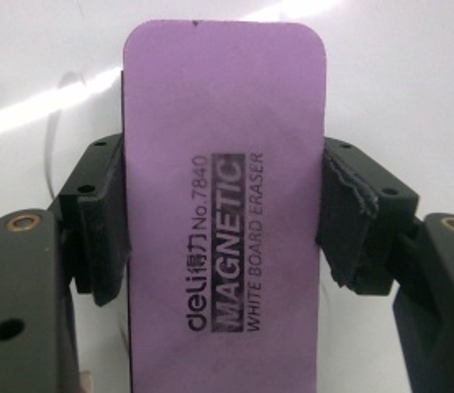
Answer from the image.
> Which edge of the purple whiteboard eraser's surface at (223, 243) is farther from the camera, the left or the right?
right
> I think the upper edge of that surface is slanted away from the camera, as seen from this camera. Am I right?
no
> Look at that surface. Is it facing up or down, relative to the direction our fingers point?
up
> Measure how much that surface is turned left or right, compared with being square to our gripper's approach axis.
5° right
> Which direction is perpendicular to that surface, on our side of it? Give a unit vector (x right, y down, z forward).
x=0.16, y=0.12, z=-0.98
